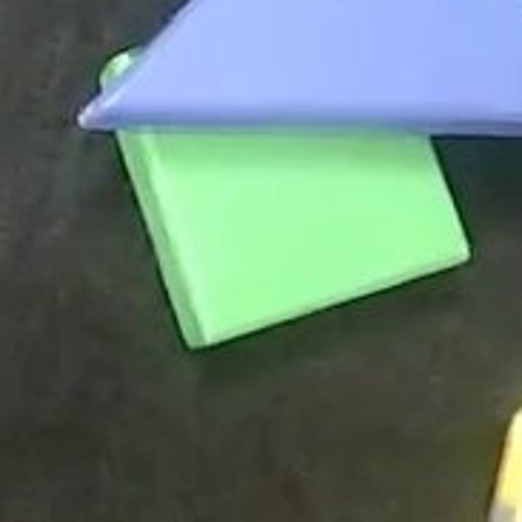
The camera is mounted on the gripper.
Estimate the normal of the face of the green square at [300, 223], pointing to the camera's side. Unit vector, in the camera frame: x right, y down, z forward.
(0.31, -0.06, -0.95)
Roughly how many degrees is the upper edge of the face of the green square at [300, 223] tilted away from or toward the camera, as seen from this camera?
away by 6 degrees
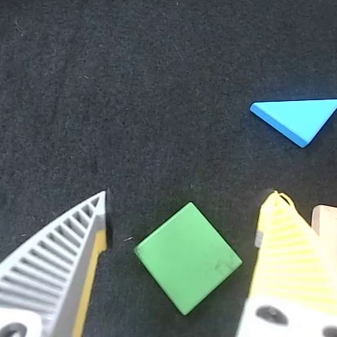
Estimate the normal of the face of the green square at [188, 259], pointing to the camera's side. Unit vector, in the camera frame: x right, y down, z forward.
(0.11, -0.27, -0.96)
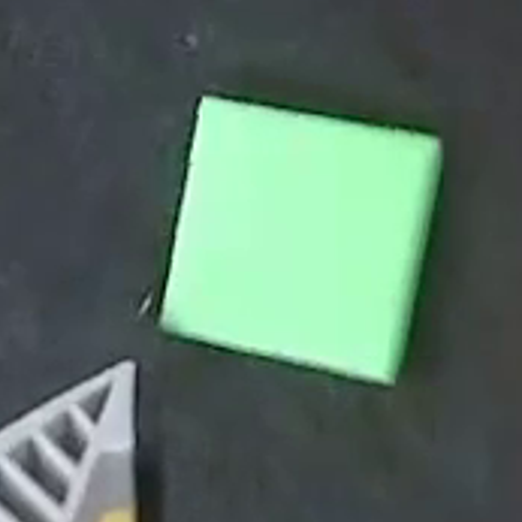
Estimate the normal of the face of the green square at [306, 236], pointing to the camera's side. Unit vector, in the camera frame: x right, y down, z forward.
(-0.24, 0.08, -0.97)
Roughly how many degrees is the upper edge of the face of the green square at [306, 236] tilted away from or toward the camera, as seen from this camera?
toward by 4 degrees
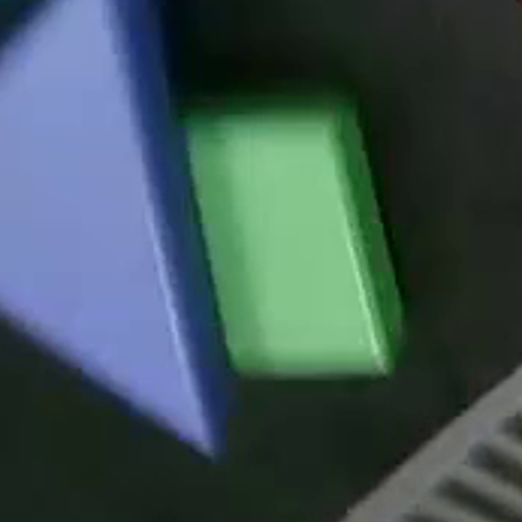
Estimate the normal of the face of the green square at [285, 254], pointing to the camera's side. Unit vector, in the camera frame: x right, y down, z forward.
(-0.30, 0.58, -0.75)
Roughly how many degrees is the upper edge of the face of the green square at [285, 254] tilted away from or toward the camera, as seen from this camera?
toward by 37 degrees
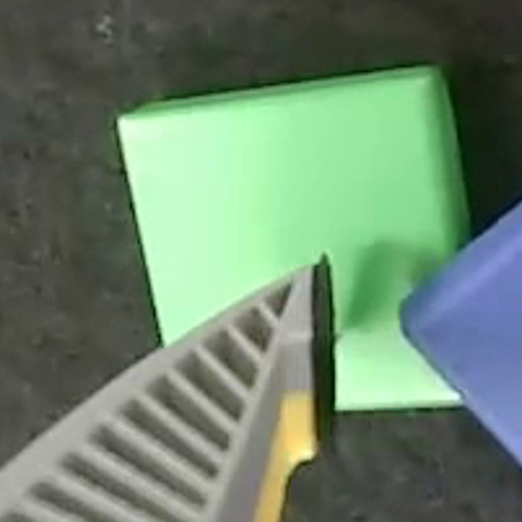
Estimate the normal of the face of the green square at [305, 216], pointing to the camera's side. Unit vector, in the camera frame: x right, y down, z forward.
(-0.37, 0.30, -0.88)
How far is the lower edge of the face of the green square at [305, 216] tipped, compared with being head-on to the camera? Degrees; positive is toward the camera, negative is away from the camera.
-16
